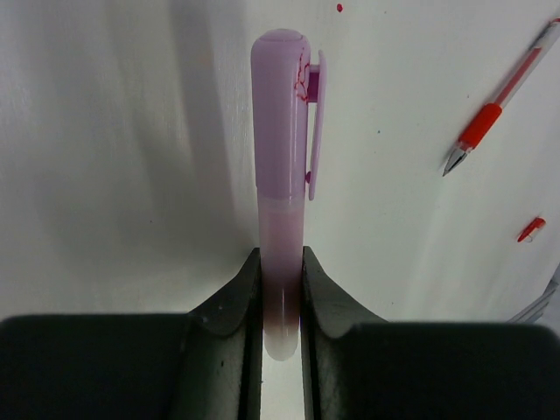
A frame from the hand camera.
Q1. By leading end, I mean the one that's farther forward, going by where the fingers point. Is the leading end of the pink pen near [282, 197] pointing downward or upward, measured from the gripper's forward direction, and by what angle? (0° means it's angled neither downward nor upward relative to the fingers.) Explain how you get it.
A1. Ends: upper [285, 29]; lower [279, 360]
Axis, lower to upper (right, down, forward): (0.01, -0.86, -0.52)
Fingers: (0.01, -0.77, 0.64)
Result: Upward by 71°

